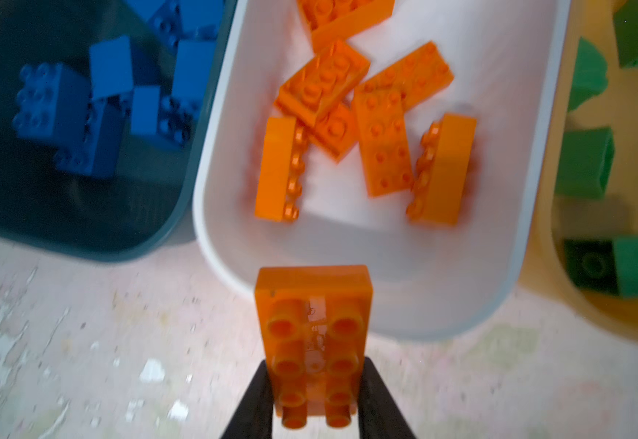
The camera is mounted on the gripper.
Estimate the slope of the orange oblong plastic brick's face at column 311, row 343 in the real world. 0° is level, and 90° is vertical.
28 deg

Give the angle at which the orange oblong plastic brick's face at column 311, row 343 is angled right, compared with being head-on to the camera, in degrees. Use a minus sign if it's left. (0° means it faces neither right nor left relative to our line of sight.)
0

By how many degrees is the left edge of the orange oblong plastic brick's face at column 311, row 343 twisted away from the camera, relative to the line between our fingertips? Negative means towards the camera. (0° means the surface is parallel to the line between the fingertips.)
0

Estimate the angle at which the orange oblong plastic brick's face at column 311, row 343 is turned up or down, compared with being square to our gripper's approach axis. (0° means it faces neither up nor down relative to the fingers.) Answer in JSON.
{"direction": "up", "degrees": 1}

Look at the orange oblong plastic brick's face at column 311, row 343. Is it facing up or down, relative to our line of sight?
down

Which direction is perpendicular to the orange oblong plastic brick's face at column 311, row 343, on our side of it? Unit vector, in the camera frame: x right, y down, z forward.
[0.03, 0.41, -0.91]

